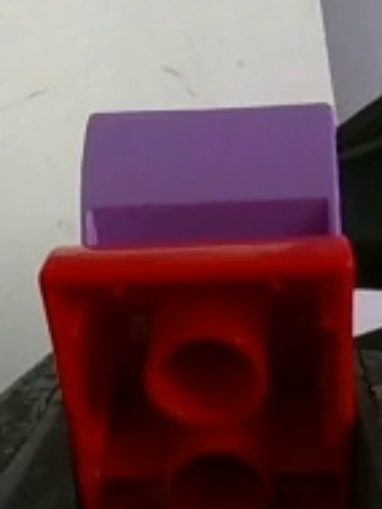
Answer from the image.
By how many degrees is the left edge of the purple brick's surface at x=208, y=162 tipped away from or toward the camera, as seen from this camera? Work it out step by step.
Normal (right, down, forward): [-0.07, -0.49, -0.87]
Result: 4° away from the camera
